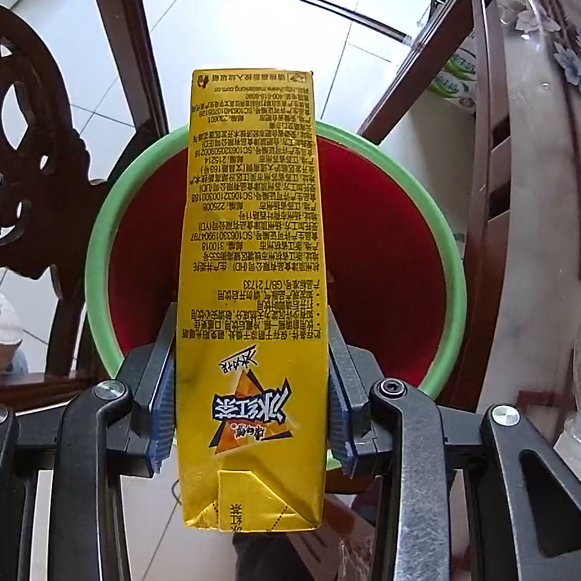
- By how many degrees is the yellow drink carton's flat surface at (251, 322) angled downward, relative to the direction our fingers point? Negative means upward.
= -31
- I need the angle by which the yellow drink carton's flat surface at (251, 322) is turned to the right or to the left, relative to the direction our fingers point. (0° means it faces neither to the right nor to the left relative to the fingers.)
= 3 deg left
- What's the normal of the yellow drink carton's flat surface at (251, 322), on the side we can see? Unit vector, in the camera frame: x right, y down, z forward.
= x=0.08, y=-0.07, z=-0.99
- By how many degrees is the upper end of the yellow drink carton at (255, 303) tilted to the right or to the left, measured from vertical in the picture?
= 1 deg right
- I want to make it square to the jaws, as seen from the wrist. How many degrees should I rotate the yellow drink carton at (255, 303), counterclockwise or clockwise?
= turn it 1 deg CCW
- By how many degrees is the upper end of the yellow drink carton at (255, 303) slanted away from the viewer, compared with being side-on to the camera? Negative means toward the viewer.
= 3
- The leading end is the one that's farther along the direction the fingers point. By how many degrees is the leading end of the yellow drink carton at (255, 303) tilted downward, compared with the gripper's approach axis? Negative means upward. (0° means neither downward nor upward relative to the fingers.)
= -59
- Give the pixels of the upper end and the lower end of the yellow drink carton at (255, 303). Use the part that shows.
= (258, 68) and (250, 534)
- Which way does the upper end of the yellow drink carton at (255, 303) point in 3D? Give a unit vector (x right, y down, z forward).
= x=0.00, y=-1.00, z=0.07
